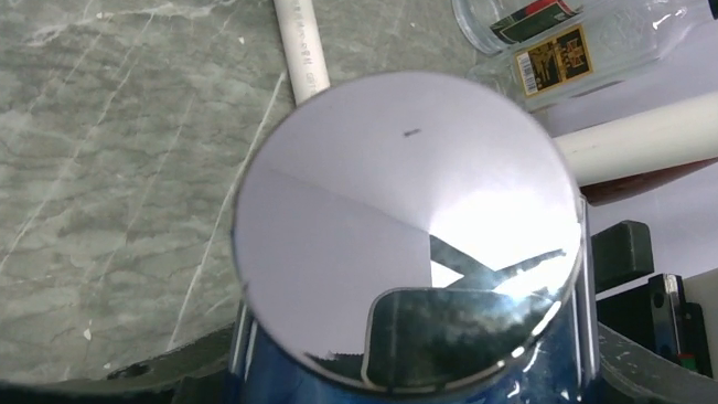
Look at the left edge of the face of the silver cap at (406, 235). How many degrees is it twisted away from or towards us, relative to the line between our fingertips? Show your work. Normal (right, down, forward): [-0.15, -0.30, -0.94]
Line between the fingertips: [0.98, 0.00, -0.19]
Result: towards by 1 degree
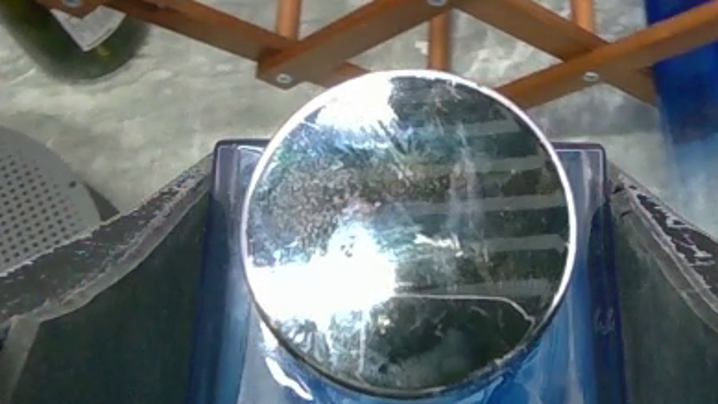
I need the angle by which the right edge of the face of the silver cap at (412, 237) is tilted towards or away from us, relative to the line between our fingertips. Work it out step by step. Normal (right, down, forward): [-0.09, -0.29, -0.95]
Line between the fingertips: [0.99, 0.02, -0.12]
Result: away by 1 degree
